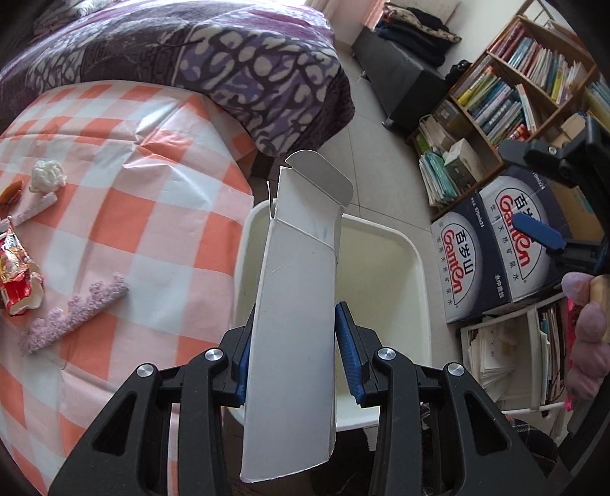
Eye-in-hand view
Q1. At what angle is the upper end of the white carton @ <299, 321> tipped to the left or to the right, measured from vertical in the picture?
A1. right by 6°

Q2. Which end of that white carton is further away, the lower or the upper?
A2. upper

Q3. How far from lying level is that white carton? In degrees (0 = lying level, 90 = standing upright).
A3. 9°

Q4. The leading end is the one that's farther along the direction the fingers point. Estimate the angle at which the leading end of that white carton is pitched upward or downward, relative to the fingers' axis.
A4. up by 38°

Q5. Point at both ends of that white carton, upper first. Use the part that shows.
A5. <317, 151> and <279, 487>

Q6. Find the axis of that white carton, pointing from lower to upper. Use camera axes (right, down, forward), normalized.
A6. x=0.09, y=-0.78, z=0.61

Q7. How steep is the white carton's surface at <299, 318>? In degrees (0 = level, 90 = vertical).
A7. 12°

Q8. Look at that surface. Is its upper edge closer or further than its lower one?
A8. further

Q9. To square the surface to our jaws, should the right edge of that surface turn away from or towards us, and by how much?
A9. turn it towards us by 25°

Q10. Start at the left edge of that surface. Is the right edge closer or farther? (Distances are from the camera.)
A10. farther

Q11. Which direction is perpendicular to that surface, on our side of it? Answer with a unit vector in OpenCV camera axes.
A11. x=0.44, y=-0.53, z=-0.72

